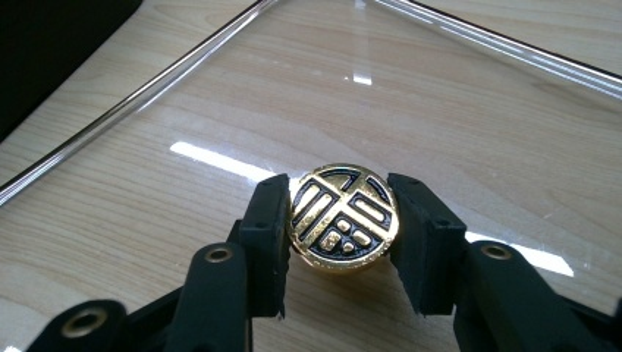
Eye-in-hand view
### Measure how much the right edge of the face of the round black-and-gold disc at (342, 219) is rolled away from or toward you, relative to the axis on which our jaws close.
7 degrees toward

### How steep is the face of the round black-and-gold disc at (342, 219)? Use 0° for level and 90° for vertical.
3 degrees

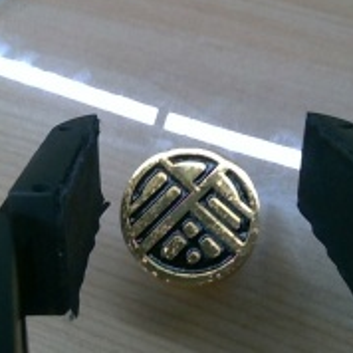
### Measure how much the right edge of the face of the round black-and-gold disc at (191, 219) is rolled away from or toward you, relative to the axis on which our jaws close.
5 degrees toward

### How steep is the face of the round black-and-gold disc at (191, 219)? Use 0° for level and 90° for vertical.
12 degrees

